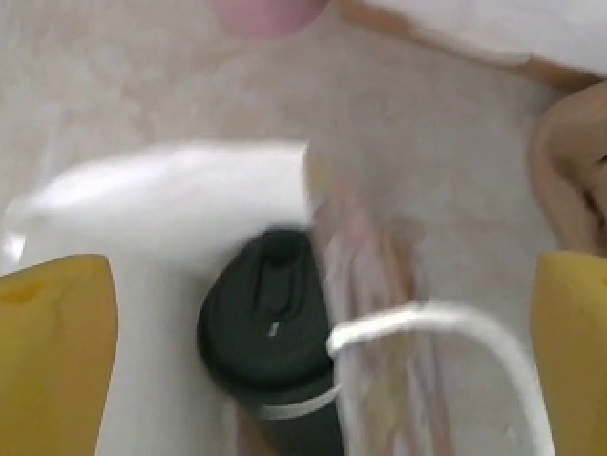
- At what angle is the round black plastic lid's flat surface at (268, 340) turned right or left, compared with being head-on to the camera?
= Left by 25°
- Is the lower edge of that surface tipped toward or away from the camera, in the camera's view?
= Toward
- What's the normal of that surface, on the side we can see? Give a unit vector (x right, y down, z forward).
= x=-0.37, y=-0.36, z=-0.86
